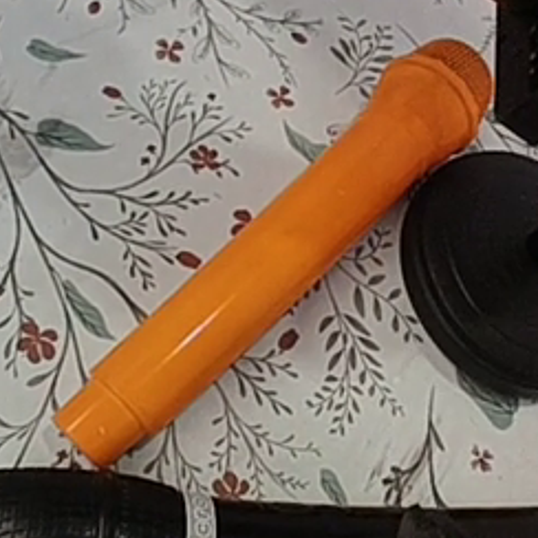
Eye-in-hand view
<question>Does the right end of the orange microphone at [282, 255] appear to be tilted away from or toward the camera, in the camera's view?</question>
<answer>away</answer>
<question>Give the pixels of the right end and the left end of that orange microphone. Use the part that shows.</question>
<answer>[476, 52] and [79, 449]</answer>
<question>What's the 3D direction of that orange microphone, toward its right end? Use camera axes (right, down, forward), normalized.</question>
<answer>[0.65, -0.65, 0.39]</answer>
